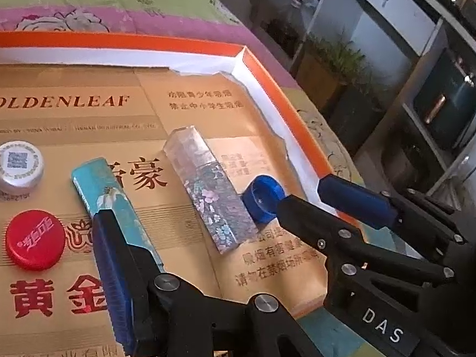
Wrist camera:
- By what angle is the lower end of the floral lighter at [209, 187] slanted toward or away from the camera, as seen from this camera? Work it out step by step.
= Ends: lower [240, 247]; upper [175, 129]
Axis, upper to lower (right, down, forward): (0.53, 0.81, -0.26)
Result: Toward the camera by 17 degrees
